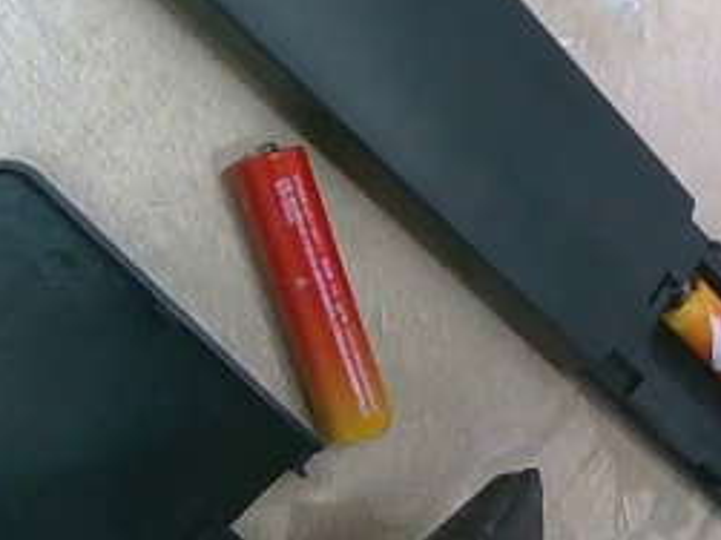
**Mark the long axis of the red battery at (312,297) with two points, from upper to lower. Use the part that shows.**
(261,149) and (362,442)

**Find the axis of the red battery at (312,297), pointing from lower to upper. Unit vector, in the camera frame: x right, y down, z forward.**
(-0.30, -0.95, -0.09)

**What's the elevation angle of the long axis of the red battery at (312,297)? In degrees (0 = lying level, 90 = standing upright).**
1 degree.

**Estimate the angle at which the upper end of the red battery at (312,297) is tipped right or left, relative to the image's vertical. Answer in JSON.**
{"direction": "left", "degrees": 19}

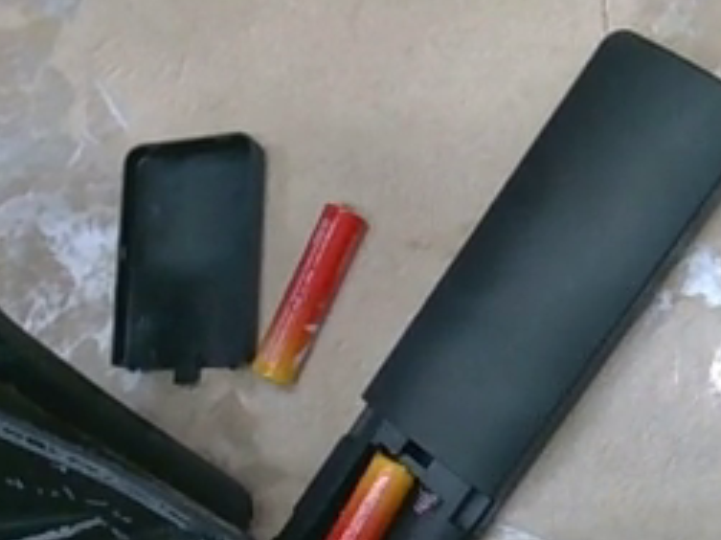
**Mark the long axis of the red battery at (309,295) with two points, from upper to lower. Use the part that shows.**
(350,208) and (269,381)

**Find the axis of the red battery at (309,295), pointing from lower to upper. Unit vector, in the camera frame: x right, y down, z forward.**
(0.43, -0.90, 0.03)

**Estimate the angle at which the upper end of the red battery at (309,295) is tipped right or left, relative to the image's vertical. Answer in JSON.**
{"direction": "right", "degrees": 25}

